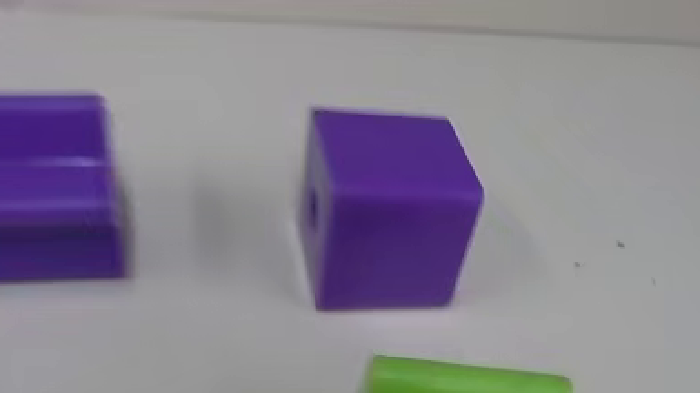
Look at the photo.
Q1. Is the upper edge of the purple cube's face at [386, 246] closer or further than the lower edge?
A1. closer

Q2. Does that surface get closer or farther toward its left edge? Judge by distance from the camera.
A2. closer

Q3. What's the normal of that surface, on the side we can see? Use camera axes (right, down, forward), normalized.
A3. [0.18, 0.48, -0.86]

